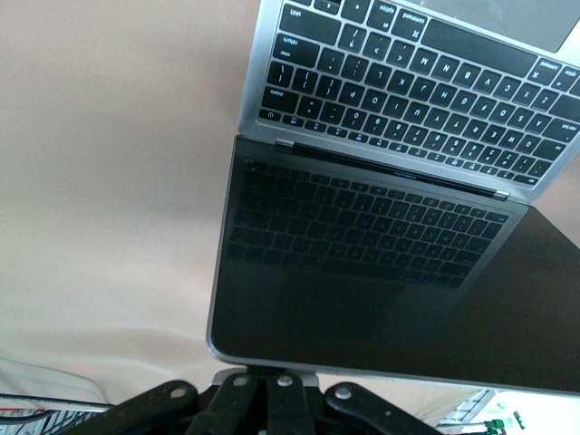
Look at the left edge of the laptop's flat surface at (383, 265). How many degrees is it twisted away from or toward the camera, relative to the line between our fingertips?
16° toward
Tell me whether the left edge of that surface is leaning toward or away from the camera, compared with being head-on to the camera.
toward
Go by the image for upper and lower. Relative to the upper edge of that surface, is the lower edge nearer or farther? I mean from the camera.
nearer
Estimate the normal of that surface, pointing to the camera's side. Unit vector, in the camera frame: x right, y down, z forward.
x=0.26, y=-0.78, z=-0.57
